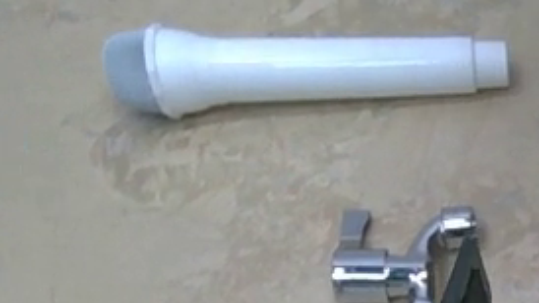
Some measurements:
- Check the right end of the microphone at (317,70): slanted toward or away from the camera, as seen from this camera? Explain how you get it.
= Ends: right (507,66); left (106,75)
Axis, left to right (right, down, forward): x=0.97, y=-0.09, z=-0.23
Result: toward the camera
